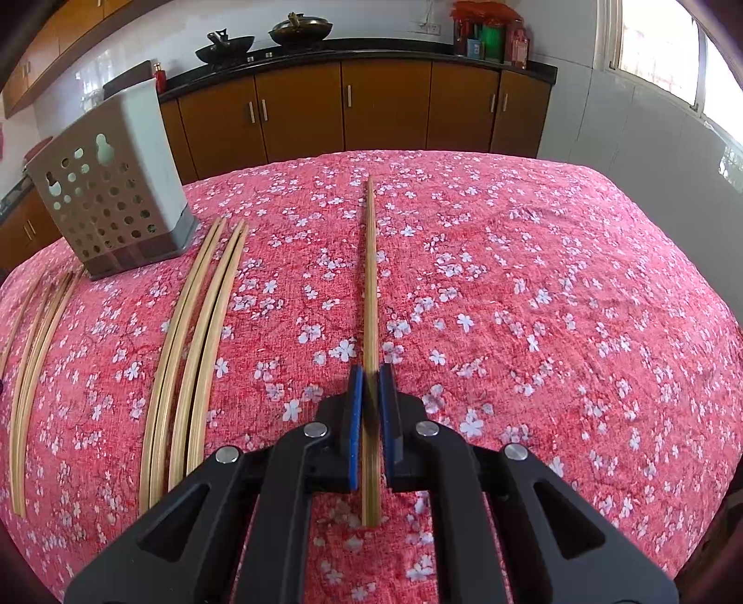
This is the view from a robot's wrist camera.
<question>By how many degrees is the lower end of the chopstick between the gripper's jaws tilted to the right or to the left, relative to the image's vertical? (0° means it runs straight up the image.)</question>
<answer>0°</answer>
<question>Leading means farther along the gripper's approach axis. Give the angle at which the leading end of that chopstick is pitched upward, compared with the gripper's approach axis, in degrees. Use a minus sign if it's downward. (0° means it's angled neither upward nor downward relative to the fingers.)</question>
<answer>34</answer>
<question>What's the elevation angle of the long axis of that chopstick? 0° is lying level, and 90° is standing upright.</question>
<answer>1°</answer>
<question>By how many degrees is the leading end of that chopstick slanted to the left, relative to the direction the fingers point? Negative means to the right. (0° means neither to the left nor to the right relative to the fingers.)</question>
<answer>0</answer>
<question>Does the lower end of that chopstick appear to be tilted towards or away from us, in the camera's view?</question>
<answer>Towards</answer>
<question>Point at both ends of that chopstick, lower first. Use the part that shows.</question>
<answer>370,527 and 370,176</answer>
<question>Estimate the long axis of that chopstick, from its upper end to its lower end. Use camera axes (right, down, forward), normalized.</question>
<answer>(0.00, 0.75, -0.66)</answer>
